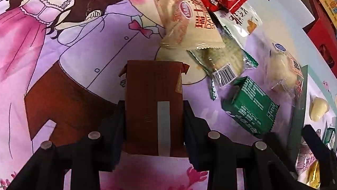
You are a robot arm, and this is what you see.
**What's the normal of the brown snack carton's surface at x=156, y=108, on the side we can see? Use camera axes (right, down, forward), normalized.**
[0.10, -0.19, -0.98]

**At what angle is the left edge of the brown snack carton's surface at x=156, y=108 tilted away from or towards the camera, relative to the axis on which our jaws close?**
away from the camera by 1 deg

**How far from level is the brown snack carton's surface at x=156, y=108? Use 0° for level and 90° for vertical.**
12 deg

